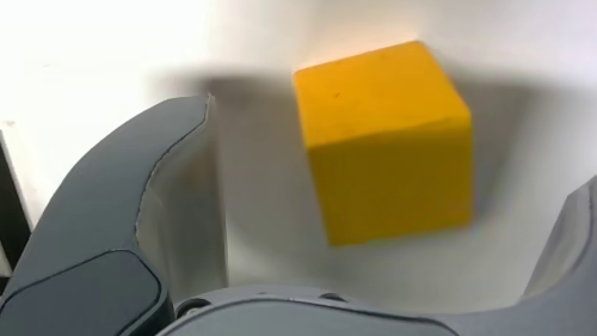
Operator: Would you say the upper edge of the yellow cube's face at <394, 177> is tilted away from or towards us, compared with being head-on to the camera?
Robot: Towards.
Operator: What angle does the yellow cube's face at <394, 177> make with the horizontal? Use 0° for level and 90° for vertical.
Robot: 6 deg.
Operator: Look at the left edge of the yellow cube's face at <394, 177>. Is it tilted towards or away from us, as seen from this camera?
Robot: Towards.
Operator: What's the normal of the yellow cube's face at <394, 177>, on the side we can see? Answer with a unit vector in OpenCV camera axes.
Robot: [0.12, 0.56, -0.82]
